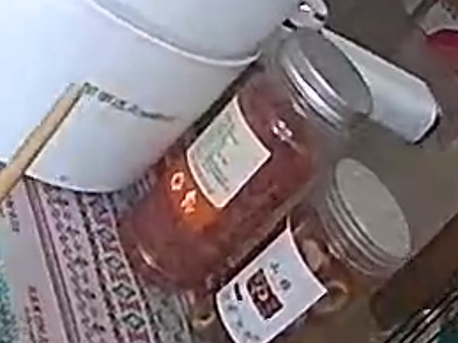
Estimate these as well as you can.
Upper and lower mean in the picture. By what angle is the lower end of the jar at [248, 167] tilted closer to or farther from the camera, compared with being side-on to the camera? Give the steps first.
Ends: lower [145, 273]; upper [345, 55]
Axis, upper to lower (right, down, forward): [-0.65, 0.65, 0.39]
Result: 23 degrees farther from the camera
